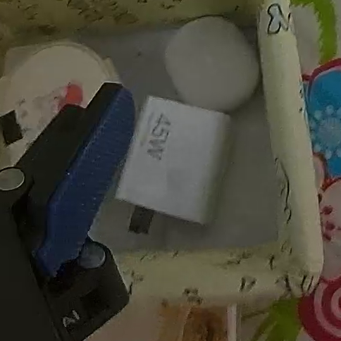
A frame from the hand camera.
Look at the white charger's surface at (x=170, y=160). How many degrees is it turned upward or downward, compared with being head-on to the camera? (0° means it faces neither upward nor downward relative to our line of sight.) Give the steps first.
Normal (right, down, forward): (-0.27, -0.12, -0.96)
Result: up by 8°

